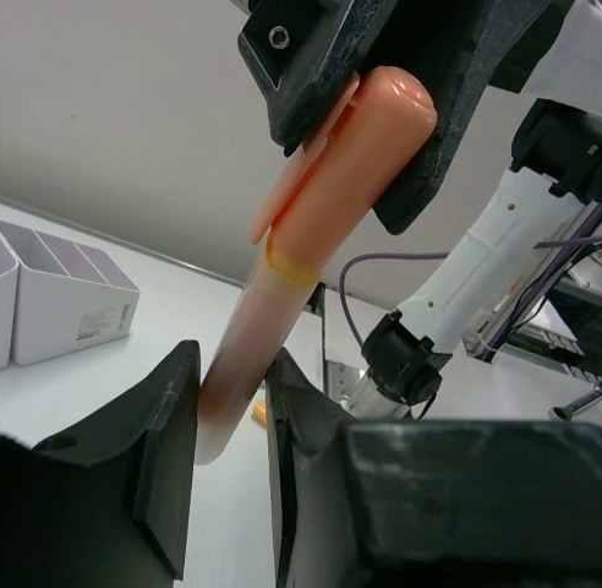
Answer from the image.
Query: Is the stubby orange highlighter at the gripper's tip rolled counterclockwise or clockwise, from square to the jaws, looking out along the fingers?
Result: clockwise
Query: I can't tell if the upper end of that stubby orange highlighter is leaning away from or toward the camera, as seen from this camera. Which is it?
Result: toward the camera
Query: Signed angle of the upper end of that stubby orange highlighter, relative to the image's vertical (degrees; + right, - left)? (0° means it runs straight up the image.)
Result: 27
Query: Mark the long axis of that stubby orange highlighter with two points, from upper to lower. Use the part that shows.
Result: (392,65) and (191,458)
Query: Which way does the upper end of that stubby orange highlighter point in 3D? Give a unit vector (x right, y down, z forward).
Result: (0.37, -0.66, -0.66)
